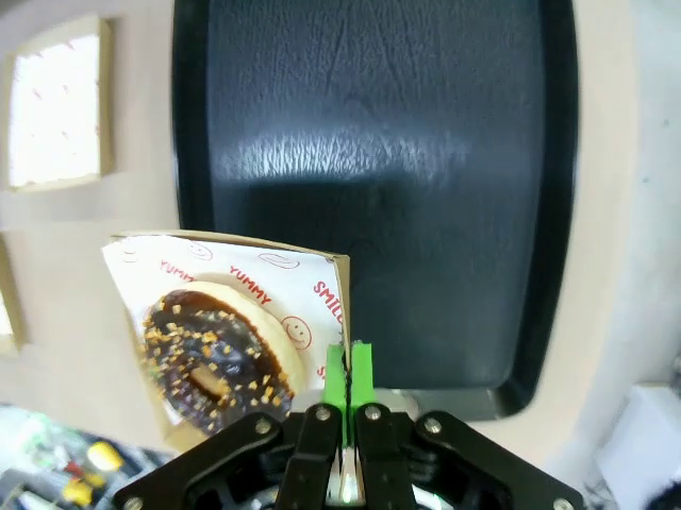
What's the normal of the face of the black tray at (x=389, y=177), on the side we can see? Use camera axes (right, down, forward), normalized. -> (-0.06, 0.29, -0.95)
